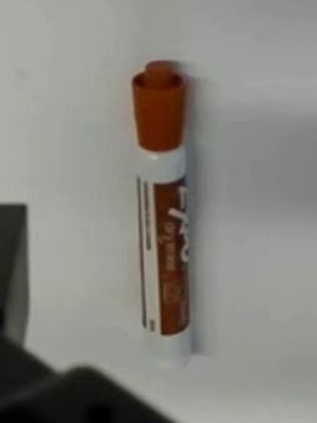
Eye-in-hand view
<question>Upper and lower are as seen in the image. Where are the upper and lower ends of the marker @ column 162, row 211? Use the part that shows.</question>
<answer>column 156, row 61 and column 168, row 366</answer>
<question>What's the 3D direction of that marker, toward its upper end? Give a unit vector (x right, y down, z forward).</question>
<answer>x=-0.03, y=-0.80, z=-0.60</answer>
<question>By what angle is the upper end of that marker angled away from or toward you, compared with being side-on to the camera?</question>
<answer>Toward me by 38°</answer>
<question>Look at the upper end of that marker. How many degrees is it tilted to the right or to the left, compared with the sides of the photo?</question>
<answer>To the left by 2°</answer>
